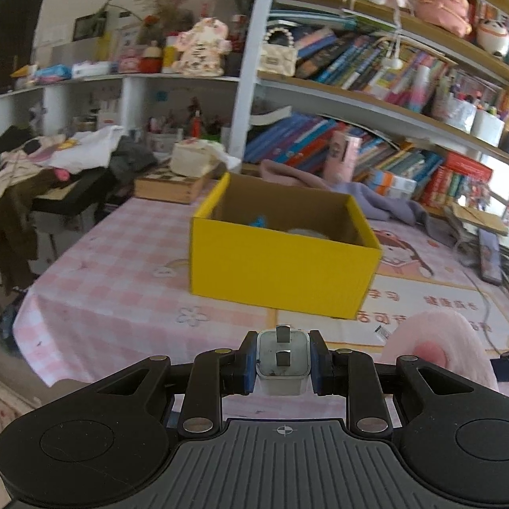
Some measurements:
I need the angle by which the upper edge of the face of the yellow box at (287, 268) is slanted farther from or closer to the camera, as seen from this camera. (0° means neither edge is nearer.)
closer to the camera by 34°
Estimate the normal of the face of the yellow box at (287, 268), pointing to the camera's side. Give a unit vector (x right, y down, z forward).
[-0.10, 0.51, -0.85]
